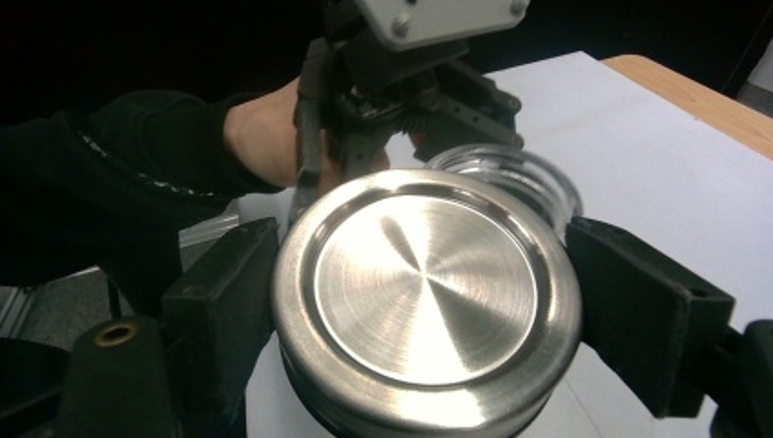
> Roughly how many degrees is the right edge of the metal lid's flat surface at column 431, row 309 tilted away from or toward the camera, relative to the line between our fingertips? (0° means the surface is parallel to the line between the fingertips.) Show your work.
Normal (right, down, forward): x=-0.02, y=-0.60, z=-0.80
Line between the fingertips: x=1.00, y=0.01, z=0.01
Result: 2° toward
